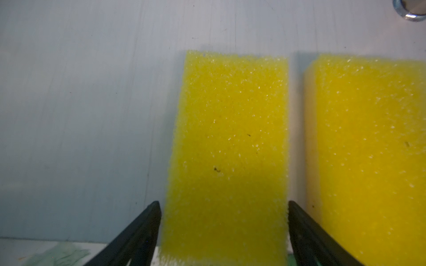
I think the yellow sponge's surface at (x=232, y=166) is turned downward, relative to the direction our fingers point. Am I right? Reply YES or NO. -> NO
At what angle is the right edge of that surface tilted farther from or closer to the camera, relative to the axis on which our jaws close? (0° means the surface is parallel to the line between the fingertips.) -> 1 degree closer
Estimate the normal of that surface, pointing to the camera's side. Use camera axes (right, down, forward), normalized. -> (-0.07, -0.16, -0.99)
